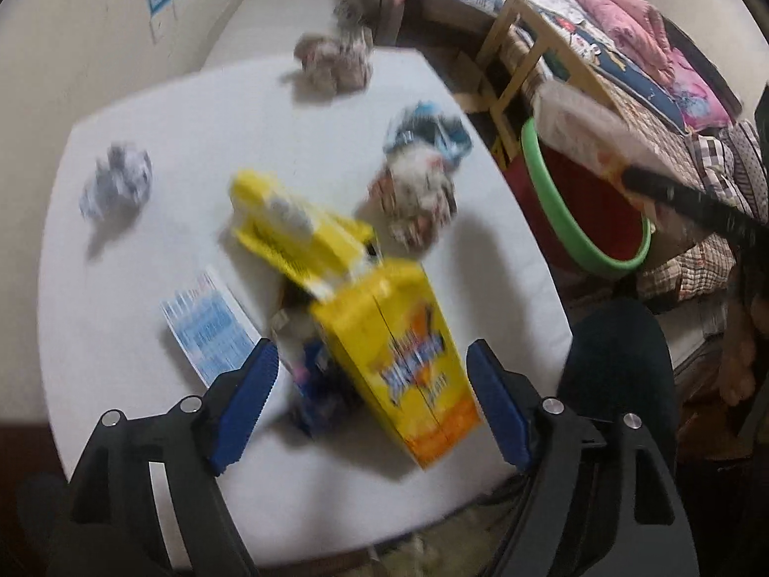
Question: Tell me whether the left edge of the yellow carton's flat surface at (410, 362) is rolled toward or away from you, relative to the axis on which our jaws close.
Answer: toward

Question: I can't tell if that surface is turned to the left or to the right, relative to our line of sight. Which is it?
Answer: right

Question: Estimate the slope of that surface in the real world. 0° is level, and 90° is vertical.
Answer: 25 deg

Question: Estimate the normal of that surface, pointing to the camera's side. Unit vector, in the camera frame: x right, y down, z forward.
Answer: [0.50, 0.04, -0.87]

